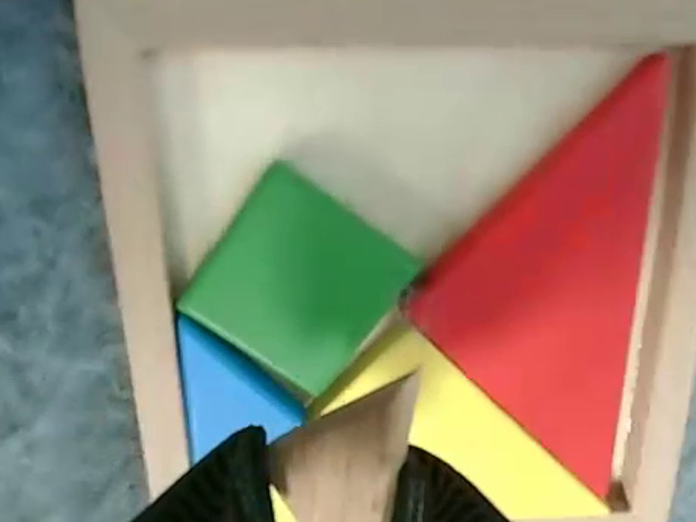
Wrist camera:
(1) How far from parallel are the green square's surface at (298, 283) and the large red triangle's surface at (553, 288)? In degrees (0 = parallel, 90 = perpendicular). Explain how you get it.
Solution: Normal (right, down, forward): [0.07, 0.27, -0.96]
Other normal: [0.07, 0.26, -0.96]
Result: 1°
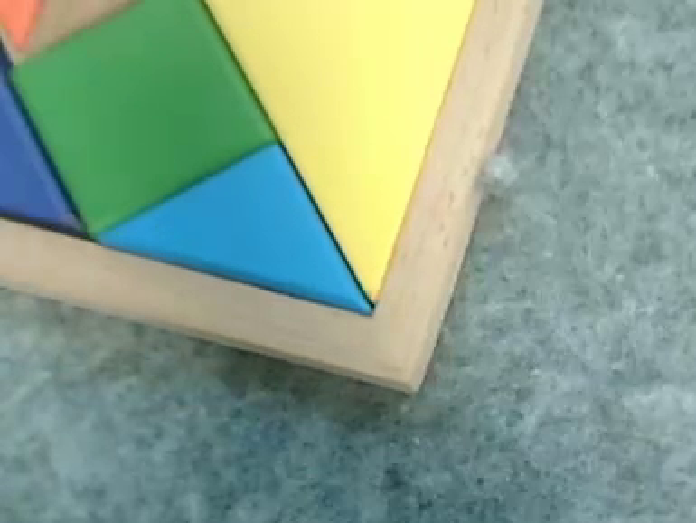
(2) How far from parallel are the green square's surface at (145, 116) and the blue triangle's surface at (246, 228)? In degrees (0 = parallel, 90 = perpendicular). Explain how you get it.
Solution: Normal (right, down, forward): [-0.22, -0.36, -0.91]
Other normal: [-0.22, -0.35, -0.91]
Result: 1°
